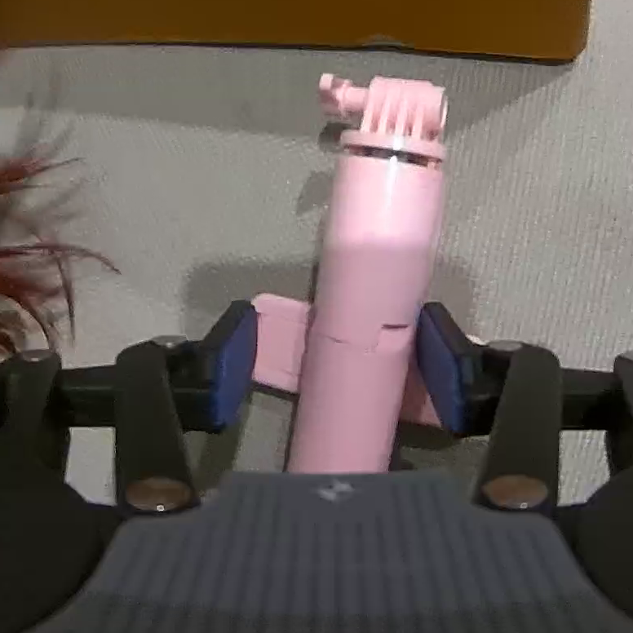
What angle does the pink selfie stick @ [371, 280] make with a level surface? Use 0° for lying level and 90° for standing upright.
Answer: 16°
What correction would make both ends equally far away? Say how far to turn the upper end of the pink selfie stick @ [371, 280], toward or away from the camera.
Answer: turn it away from the camera by 7°
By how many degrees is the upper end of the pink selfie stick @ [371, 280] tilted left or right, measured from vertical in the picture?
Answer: right by 10°
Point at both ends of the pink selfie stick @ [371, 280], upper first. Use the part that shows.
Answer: [406, 78] and [332, 480]
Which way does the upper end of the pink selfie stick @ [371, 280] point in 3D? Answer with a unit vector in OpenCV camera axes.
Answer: x=0.17, y=-0.97, z=-0.18
